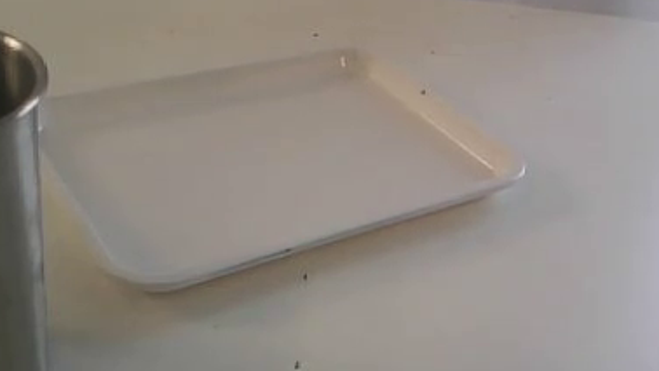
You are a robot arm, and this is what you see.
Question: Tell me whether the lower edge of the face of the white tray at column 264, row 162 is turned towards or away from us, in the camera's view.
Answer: towards

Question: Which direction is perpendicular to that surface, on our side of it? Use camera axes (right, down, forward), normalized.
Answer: x=0.08, y=-0.84, z=-0.53

